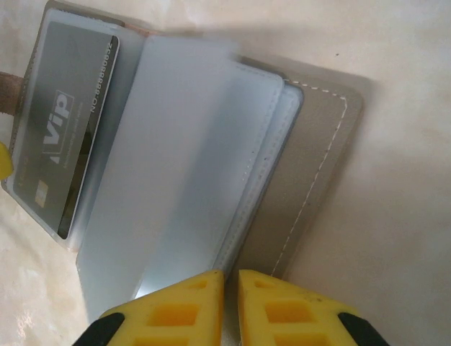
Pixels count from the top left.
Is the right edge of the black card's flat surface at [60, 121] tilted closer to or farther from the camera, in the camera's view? Closer to the camera
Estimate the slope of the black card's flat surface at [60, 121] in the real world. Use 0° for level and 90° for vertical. 4 degrees
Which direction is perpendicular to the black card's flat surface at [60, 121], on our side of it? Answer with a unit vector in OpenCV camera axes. (-0.51, -0.02, -0.86)
